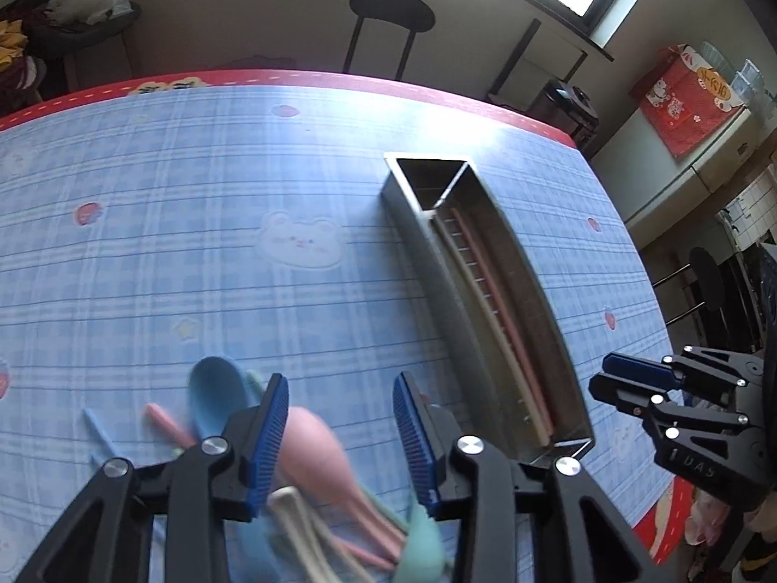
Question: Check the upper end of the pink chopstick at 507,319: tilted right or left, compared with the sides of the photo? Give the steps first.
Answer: Ends: upper 452,208; lower 550,436
Result: left

